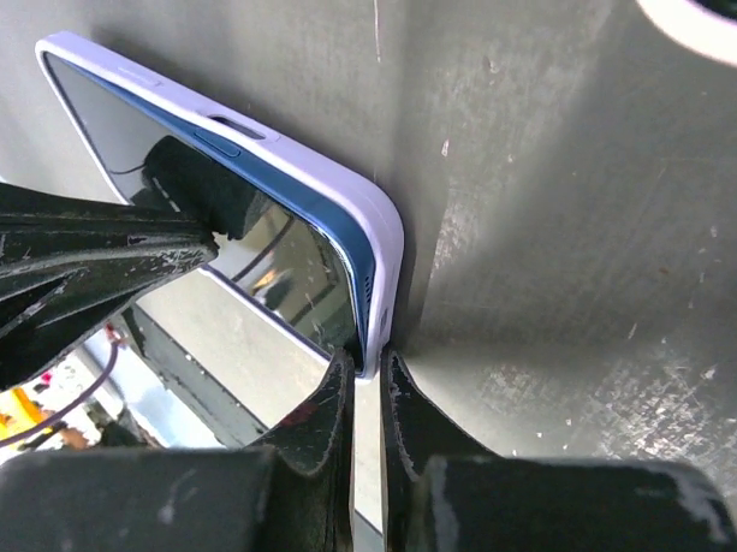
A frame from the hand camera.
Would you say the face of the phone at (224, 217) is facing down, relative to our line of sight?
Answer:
Yes
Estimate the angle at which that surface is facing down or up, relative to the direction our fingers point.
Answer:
1 deg down
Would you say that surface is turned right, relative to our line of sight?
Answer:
No
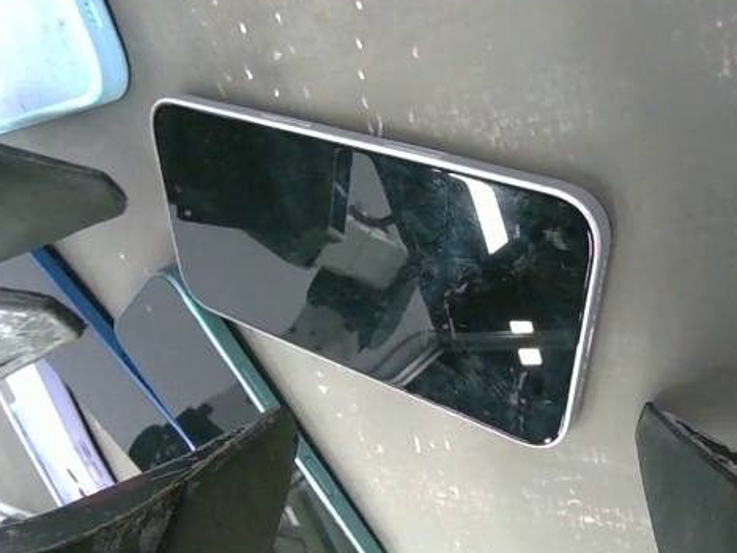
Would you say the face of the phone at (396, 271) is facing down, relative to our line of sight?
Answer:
Yes
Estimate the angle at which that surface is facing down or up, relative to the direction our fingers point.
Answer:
20 deg up
